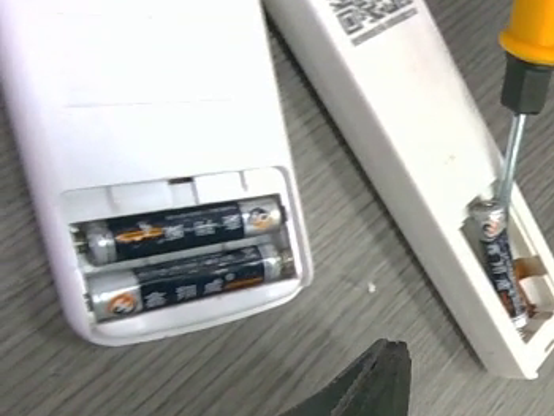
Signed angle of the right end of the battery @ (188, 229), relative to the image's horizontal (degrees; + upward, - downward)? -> 10
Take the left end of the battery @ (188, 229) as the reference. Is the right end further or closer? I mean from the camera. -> Further.
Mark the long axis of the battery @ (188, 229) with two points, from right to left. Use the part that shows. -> (283, 212) and (80, 248)
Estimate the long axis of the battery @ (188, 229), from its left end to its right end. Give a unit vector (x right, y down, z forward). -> [0.90, -0.18, 0.40]
